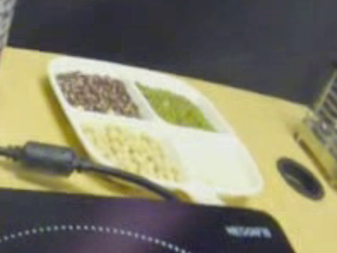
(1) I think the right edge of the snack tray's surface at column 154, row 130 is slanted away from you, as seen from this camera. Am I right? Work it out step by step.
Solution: Normal (right, down, forward): (0.42, -0.78, -0.47)
Result: Yes.
